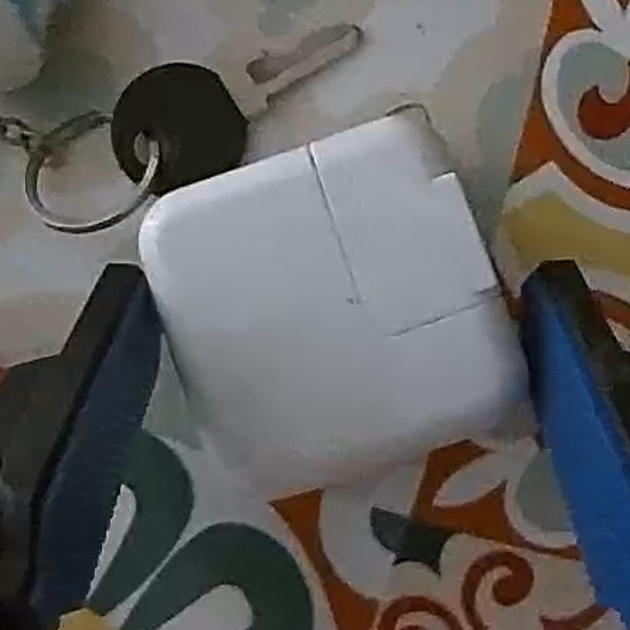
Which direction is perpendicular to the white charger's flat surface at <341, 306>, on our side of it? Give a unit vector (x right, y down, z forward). x=-0.10, y=0.02, z=-0.99
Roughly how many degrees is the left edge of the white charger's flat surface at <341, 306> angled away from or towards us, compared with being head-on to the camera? 4 degrees away
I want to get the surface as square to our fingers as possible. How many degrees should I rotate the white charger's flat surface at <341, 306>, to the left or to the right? turn it 5 degrees right
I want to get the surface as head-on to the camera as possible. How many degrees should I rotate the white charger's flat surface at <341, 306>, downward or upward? turn it 1 degree up
